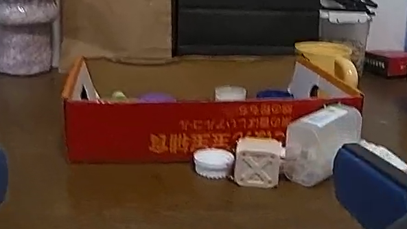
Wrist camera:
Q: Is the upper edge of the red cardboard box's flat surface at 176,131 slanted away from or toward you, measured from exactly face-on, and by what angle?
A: Toward by 21 degrees.
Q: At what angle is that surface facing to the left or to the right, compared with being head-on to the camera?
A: Right by 7 degrees.
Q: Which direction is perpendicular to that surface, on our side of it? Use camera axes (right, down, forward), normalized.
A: (0.16, 0.33, -0.93)
